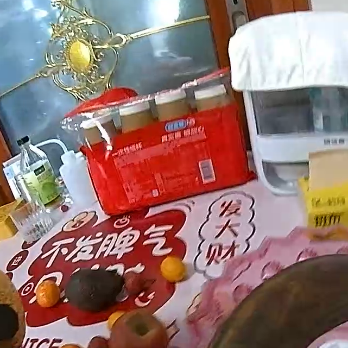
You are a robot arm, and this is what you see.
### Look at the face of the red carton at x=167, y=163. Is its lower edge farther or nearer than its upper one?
farther

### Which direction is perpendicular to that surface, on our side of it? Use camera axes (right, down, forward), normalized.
x=-0.02, y=0.33, z=-0.94

